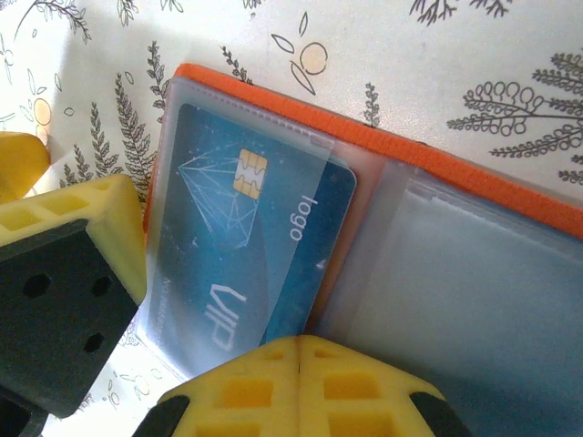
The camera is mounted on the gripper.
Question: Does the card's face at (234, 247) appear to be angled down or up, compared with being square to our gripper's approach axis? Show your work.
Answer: Normal (right, down, forward): [-0.50, 0.21, -0.84]
Fingers: [0.00, -0.42, 0.91]
Result: up

